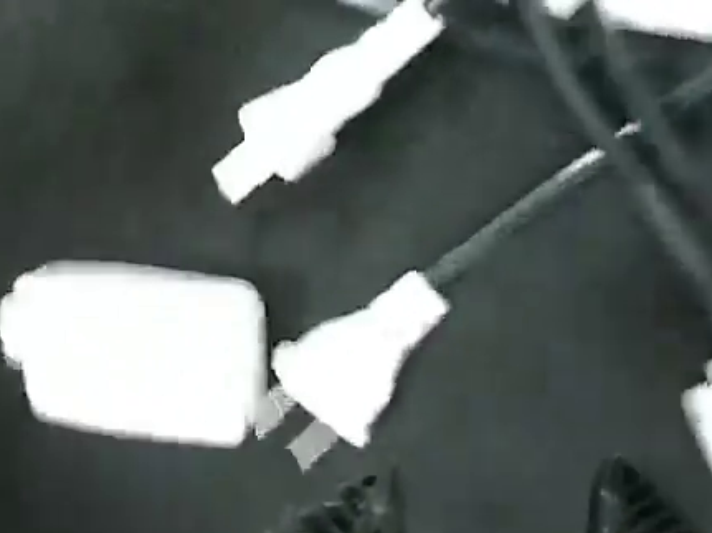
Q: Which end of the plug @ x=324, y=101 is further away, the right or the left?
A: left
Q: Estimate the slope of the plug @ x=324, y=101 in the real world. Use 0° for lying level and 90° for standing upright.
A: 4 deg
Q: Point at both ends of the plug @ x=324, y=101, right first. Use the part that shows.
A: x=432, y=8 and x=220, y=190
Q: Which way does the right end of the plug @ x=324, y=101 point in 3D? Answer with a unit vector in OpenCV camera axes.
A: (0.76, -0.59, -0.25)
